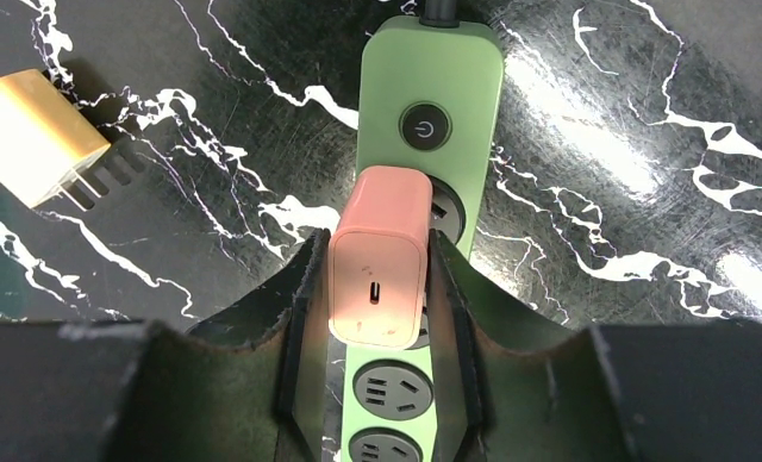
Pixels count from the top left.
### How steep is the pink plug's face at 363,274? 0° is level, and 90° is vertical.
6 degrees

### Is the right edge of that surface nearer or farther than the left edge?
nearer

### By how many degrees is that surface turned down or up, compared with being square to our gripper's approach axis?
31 degrees up

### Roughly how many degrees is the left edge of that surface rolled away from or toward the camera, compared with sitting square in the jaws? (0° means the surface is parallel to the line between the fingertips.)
7 degrees away

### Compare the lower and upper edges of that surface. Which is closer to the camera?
upper

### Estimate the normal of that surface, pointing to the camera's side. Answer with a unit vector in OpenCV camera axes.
[-0.13, 0.42, -0.90]

